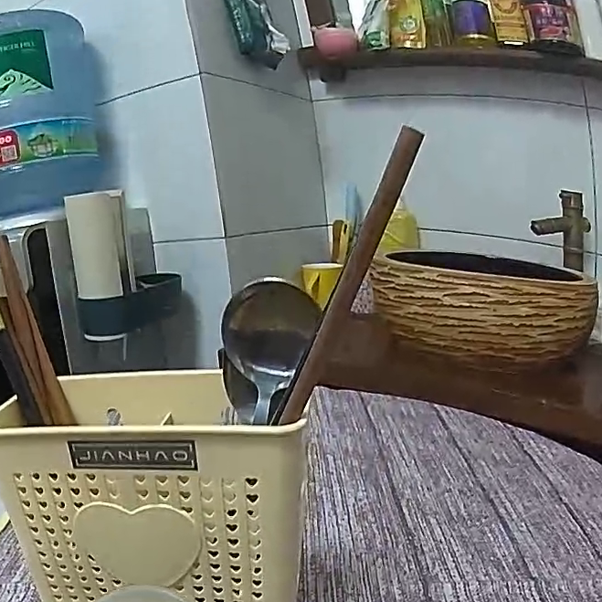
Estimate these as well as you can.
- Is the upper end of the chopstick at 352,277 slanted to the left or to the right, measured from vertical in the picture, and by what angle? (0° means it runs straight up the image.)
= right by 23 degrees
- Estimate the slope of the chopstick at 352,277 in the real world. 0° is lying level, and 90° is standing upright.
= 65 degrees
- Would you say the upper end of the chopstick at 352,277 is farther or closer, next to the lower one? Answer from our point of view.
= closer
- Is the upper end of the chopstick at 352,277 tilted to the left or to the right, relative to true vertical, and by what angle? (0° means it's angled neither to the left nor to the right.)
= right by 25 degrees
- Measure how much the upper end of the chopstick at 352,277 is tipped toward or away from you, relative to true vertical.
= 0 degrees
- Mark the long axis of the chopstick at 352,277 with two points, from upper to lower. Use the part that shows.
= 412,128 and 284,428
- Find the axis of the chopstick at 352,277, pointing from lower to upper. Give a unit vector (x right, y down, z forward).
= [0.38, -0.90, -0.20]
